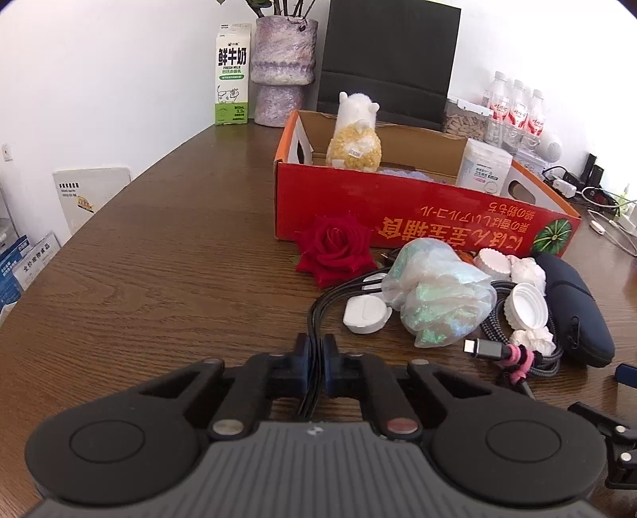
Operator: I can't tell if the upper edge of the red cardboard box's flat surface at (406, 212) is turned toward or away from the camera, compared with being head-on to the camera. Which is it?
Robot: Toward.
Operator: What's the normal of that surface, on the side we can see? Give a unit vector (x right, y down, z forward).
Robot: x=0.00, y=0.66, z=-0.75
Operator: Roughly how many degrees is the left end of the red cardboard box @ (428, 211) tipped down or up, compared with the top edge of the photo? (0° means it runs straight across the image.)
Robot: 9 deg up.
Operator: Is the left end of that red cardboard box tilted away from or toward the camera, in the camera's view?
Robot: Toward.
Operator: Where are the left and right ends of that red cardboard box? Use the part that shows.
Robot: (273, 194) and (577, 241)
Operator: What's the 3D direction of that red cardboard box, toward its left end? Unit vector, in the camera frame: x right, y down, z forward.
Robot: x=-0.99, y=-0.08, z=-0.08
